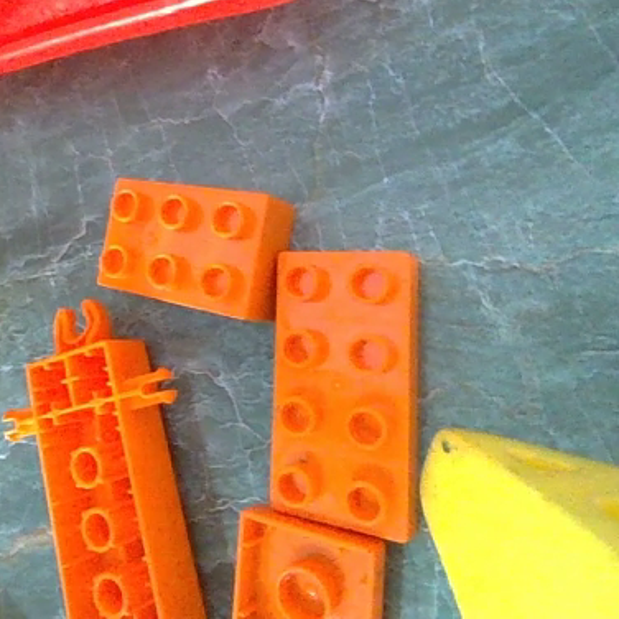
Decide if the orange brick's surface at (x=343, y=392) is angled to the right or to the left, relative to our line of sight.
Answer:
Left.
